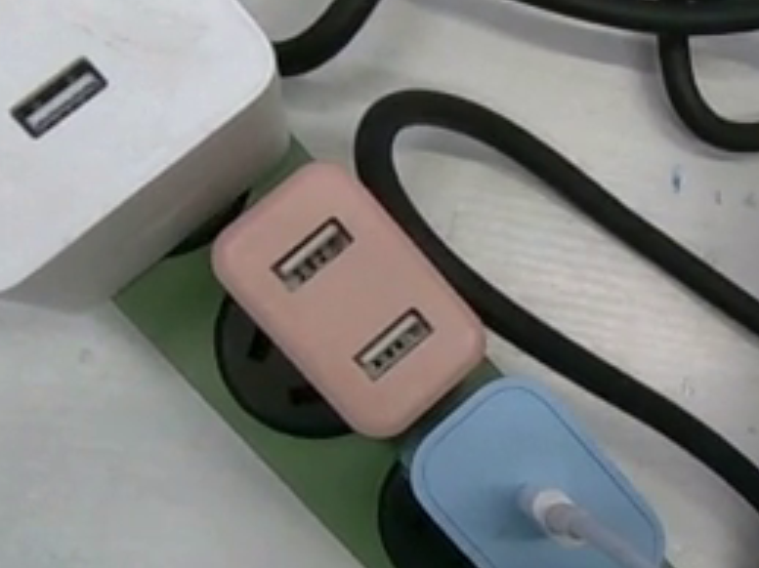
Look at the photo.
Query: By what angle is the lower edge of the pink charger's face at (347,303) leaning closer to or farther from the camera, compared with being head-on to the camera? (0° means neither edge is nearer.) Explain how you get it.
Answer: Normal (right, down, forward): x=0.08, y=-0.09, z=-0.99
Result: 4 degrees closer to the camera
